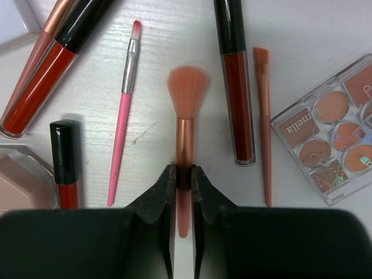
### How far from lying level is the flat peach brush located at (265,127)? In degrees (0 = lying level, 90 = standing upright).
1 degree.

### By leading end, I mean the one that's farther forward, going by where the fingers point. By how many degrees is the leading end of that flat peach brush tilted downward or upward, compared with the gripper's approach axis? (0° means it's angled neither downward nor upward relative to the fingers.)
62 degrees upward.

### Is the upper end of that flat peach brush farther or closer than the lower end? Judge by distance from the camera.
Closer.

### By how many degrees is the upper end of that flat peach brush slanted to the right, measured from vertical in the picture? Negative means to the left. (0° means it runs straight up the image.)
-3

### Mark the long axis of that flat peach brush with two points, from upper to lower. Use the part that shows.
(260,46) and (269,206)

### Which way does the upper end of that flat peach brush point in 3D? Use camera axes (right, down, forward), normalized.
(-0.17, -0.92, -0.36)

